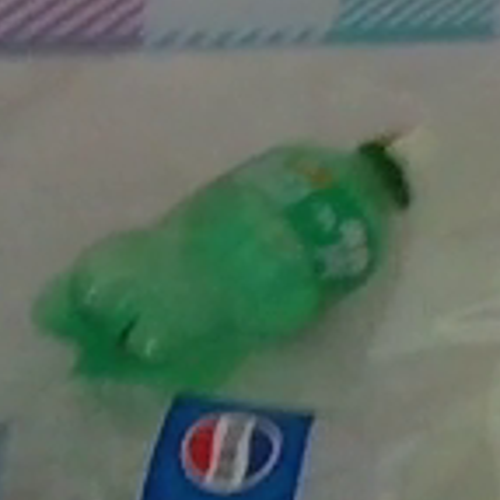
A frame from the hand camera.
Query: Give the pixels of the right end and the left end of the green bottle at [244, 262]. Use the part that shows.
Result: [407, 170] and [64, 364]
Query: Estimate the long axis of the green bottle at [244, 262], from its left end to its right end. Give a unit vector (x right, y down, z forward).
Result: x=0.76, y=-0.46, z=0.46
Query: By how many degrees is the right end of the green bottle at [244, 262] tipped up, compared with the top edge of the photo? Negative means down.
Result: 30
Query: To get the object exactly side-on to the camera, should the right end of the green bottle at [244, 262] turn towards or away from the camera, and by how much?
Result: Turn it towards the camera by 27 deg
